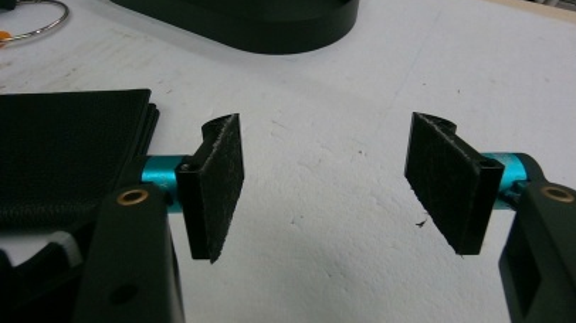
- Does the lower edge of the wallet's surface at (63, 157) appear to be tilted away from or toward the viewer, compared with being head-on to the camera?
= toward
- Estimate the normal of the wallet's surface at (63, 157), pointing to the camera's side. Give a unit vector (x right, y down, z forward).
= [-0.01, -0.61, -0.79]
